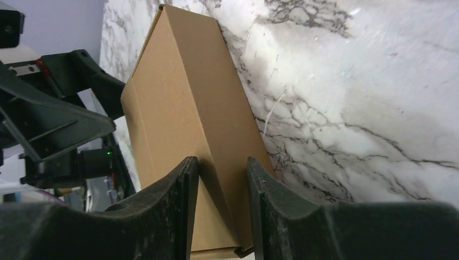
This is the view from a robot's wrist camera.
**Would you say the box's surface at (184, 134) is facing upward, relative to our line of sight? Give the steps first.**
Normal (right, down, forward): (-0.78, 0.08, -0.62)
Result: no

